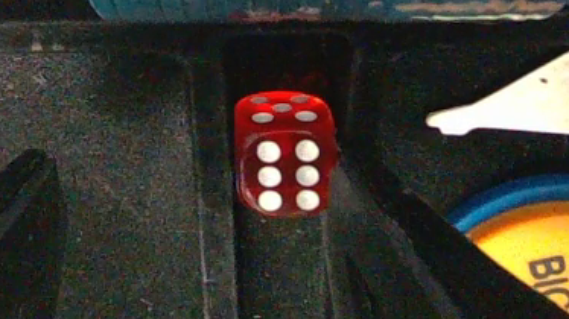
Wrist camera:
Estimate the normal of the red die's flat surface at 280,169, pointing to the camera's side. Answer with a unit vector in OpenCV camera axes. (-0.02, 0.49, -0.87)
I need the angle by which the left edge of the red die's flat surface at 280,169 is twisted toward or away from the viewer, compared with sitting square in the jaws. away from the viewer by 9 degrees
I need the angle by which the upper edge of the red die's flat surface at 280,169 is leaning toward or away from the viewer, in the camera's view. toward the viewer by 30 degrees
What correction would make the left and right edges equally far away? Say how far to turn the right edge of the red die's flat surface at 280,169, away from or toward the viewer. turn it away from the viewer by 2 degrees
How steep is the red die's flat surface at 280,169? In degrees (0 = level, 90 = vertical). 5 degrees
